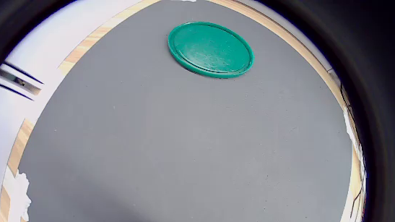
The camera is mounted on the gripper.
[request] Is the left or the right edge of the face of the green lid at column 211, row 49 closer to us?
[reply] left
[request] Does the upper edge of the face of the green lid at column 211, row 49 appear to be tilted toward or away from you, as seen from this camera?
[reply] away
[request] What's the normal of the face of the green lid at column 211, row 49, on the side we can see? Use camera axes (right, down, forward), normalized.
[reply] x=0.10, y=-0.31, z=-0.94
